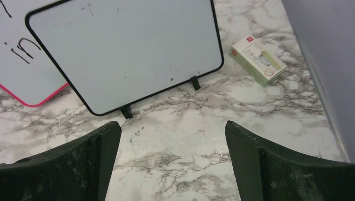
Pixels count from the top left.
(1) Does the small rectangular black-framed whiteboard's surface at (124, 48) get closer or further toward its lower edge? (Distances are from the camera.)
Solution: Further
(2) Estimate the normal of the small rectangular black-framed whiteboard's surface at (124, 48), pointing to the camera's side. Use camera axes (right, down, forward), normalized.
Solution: (0.21, 0.51, -0.84)
